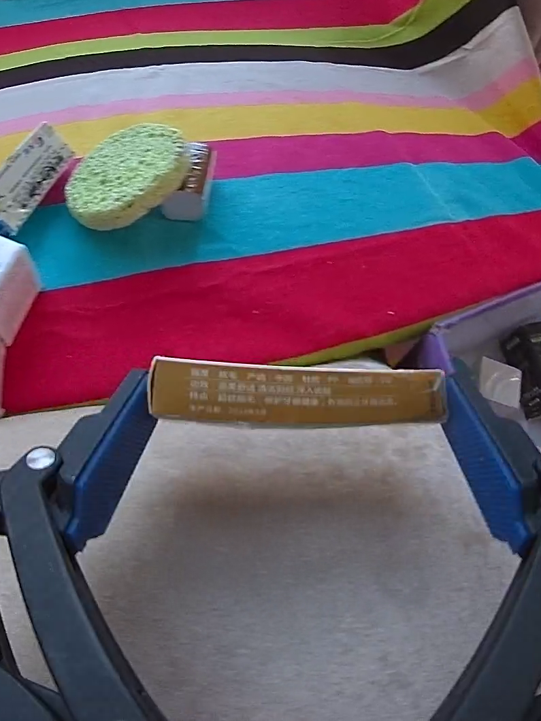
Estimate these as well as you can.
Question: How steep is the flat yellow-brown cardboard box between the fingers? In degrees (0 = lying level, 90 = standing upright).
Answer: 4°

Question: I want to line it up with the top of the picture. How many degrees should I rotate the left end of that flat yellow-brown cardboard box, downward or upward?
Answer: turn it 2° down

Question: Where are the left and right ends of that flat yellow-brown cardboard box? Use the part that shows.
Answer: x=147, y=387 and x=446, y=395

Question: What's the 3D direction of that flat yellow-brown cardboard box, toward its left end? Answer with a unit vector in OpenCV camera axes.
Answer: (-1.00, -0.05, -0.07)

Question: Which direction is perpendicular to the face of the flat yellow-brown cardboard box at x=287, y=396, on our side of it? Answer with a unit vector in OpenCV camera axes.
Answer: (0.07, -0.15, -0.99)

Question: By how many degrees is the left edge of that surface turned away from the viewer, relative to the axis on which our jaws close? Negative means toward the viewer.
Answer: -7

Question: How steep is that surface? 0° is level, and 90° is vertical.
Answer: 15°

